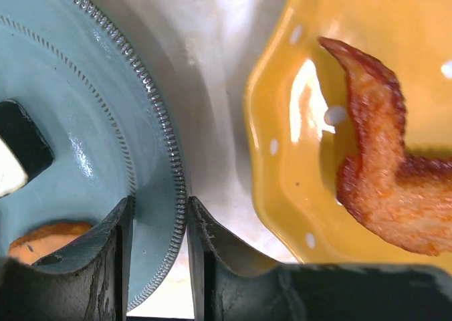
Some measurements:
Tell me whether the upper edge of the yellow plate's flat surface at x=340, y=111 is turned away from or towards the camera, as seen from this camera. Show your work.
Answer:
Normal (right, down, forward): (-0.03, 0.38, -0.93)
Result: towards
